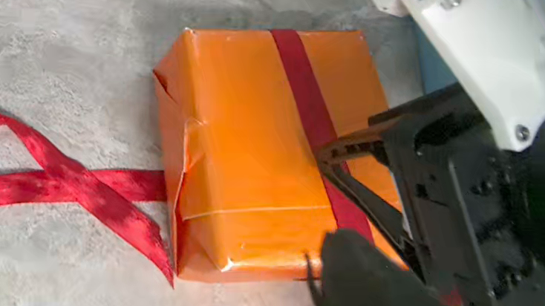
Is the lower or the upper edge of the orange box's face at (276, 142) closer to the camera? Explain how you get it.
Normal (right, down, forward): x=0.47, y=-0.22, z=-0.85
Result: The lower edge.
